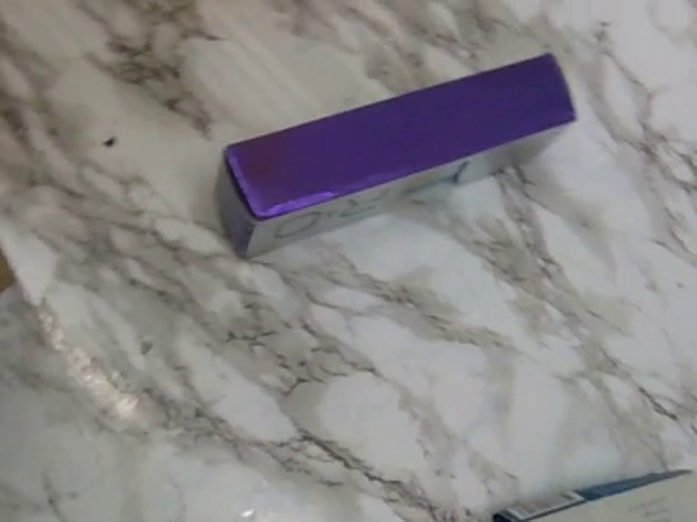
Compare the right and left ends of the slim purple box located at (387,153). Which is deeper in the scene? right
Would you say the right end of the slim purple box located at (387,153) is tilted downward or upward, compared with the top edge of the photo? up
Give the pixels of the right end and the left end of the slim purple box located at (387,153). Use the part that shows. (570,96) and (217,208)
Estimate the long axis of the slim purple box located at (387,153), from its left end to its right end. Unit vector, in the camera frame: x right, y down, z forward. (0.88, -0.31, 0.37)
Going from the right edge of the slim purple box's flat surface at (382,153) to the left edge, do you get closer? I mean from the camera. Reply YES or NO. YES
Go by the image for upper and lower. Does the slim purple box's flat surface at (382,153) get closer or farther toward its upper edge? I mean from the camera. farther
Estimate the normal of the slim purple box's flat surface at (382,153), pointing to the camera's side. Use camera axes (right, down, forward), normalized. (0.25, -0.36, -0.90)
